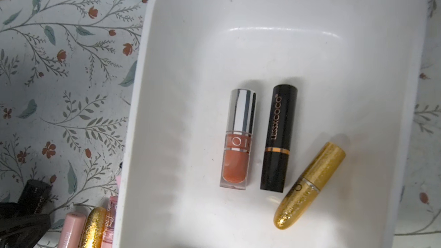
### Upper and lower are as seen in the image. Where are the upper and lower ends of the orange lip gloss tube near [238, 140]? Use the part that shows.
[244, 88] and [232, 188]

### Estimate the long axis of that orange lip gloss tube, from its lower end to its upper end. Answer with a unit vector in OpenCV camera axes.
[0.14, -0.97, 0.18]

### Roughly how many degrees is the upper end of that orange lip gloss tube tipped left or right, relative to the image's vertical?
right by 7°

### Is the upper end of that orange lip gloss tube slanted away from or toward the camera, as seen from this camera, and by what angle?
away by 8°

